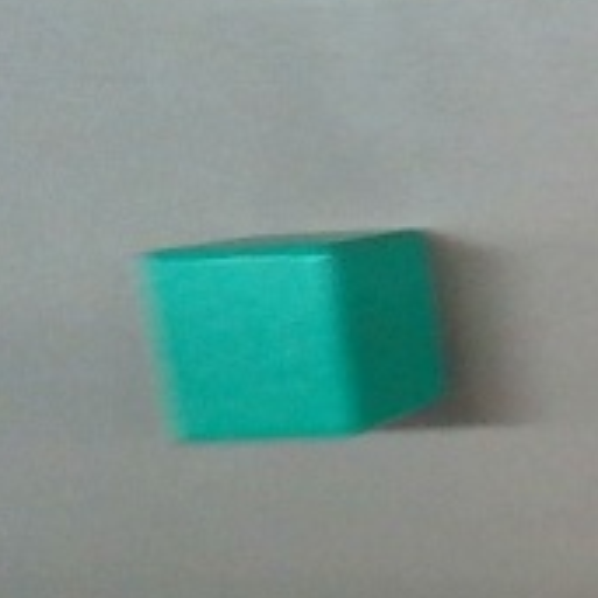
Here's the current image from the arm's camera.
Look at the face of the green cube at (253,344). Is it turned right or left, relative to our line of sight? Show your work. Normal (right, down, forward): (-0.48, 0.14, -0.87)
Result: left
